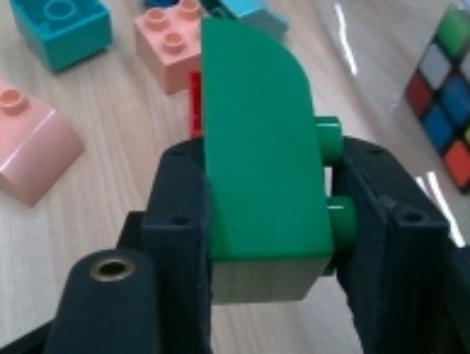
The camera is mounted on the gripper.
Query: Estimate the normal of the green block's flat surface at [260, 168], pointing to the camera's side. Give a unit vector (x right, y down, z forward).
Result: (0.08, -0.47, -0.88)
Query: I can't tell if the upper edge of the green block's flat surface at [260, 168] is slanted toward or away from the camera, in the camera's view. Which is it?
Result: away
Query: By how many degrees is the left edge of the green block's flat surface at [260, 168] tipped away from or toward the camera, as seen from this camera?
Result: toward by 8°
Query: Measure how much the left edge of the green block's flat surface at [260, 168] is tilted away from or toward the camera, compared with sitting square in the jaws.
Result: toward by 4°
